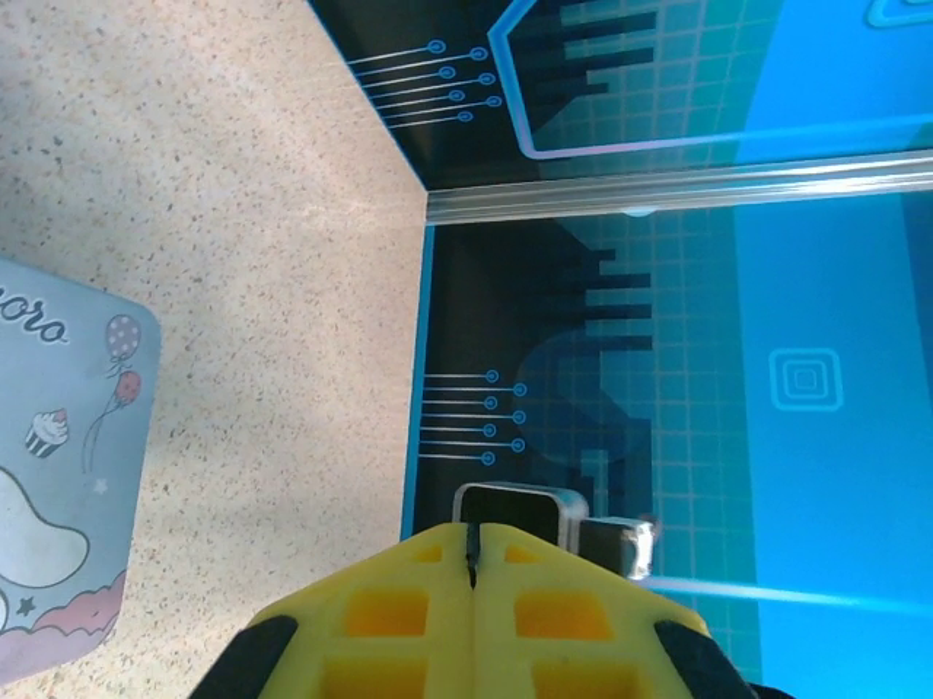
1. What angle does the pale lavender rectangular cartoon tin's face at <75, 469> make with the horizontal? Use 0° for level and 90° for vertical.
1 degree
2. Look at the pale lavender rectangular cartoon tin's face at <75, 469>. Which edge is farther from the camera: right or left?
The right edge
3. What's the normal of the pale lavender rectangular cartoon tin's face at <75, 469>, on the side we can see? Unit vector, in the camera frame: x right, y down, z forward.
x=0.97, y=0.00, z=-0.26
